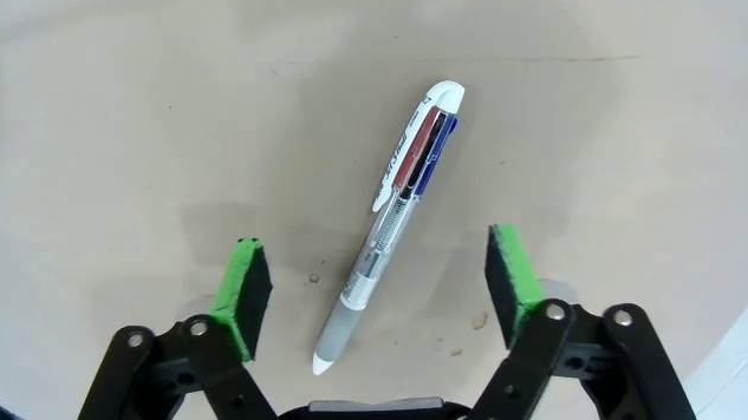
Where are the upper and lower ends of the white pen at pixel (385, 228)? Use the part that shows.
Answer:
(448, 79) and (318, 375)
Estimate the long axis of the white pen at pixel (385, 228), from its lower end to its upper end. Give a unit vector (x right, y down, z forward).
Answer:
x=0.32, y=-0.79, z=-0.52
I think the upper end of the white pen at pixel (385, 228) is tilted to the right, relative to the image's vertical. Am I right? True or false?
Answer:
True
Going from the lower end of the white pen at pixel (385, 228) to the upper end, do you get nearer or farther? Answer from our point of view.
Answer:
Nearer
